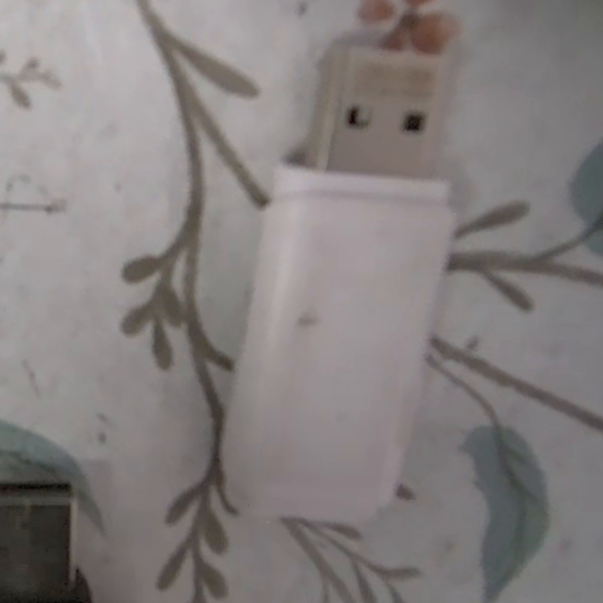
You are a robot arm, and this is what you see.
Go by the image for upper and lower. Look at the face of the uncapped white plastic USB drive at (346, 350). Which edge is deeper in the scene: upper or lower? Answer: lower
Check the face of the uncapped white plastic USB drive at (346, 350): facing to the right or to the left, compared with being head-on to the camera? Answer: right
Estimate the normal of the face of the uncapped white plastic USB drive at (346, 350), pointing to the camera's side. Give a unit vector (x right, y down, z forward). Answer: x=0.42, y=0.28, z=-0.87
